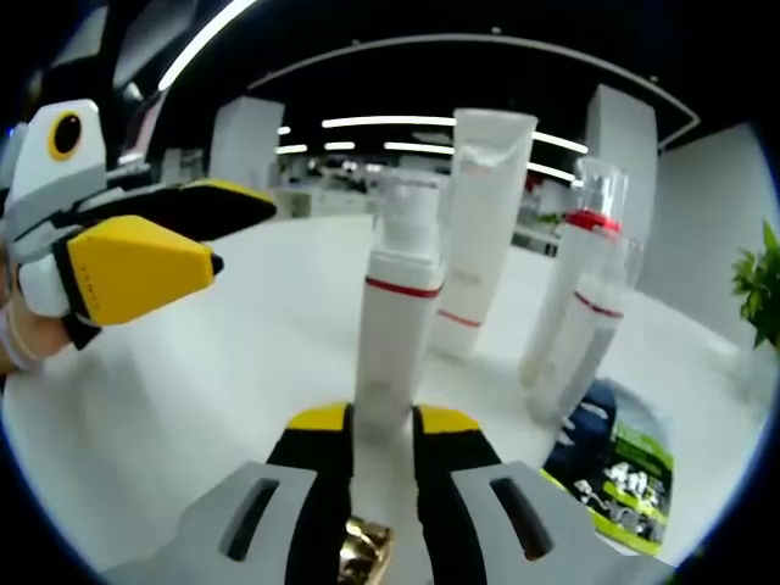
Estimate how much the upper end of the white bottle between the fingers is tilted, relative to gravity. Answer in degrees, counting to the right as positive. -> 0
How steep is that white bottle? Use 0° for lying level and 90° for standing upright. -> 86°.
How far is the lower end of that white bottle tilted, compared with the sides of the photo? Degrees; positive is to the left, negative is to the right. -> 9
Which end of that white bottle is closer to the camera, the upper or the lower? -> The upper end.
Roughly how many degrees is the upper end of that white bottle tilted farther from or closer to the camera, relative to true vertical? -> 4° farther from the camera.
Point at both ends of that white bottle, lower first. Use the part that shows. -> (376, 434) and (418, 171)
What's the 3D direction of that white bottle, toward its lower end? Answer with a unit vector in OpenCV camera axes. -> (-0.13, 0.94, 0.32)
